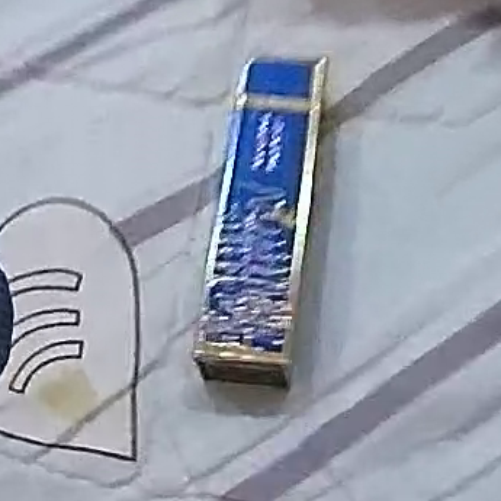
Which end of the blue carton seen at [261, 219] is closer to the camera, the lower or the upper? Lower.
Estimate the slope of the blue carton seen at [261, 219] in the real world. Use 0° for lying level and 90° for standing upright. 0 degrees.
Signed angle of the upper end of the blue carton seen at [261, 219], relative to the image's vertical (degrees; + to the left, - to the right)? -9
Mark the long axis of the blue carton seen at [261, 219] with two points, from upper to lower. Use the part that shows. [288, 52] and [237, 385]
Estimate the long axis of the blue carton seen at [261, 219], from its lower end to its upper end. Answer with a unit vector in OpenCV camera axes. (0.15, -0.90, 0.40)
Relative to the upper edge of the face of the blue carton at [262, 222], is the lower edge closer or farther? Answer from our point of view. Closer.
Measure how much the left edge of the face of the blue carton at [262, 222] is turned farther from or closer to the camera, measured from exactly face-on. Farther by 8 degrees.
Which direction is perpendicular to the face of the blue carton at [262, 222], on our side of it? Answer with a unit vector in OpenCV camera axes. (-0.13, -0.42, -0.90)
